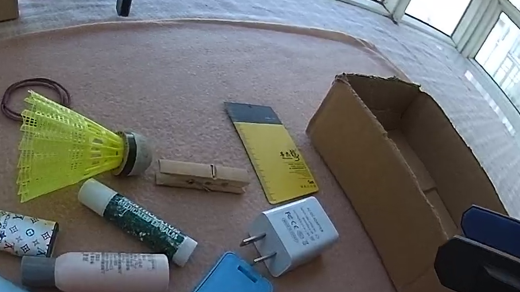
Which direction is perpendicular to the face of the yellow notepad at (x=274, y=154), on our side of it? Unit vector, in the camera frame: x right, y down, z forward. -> (0.39, -0.67, -0.63)
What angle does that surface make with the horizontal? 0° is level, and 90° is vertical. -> 1 degree
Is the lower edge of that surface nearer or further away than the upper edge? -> nearer
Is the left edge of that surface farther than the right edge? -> no
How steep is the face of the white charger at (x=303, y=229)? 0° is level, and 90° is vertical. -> 1 degree
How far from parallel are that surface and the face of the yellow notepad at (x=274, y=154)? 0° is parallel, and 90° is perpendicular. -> 2 degrees
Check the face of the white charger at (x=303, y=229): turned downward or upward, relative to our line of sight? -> up
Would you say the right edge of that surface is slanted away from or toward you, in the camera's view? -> away
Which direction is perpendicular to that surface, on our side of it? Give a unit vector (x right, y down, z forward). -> (0.41, -0.67, -0.61)
